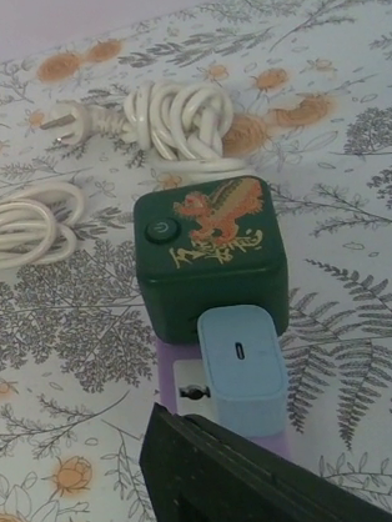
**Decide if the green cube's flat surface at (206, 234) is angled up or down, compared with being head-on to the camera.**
up

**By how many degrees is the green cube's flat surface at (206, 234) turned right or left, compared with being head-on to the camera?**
7 degrees left

